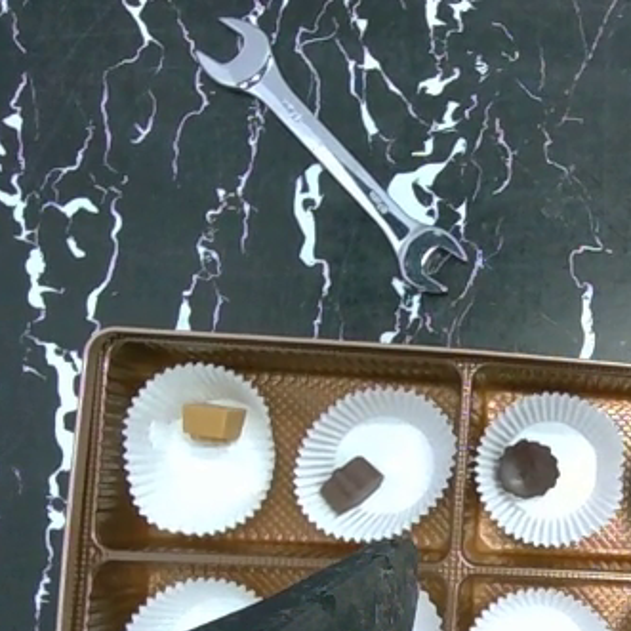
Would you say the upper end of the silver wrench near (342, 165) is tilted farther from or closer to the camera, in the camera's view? Farther from the camera
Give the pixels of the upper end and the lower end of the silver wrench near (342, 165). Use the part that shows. (212, 26) and (452, 283)
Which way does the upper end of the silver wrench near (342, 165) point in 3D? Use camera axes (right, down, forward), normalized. [-0.63, -0.71, 0.31]
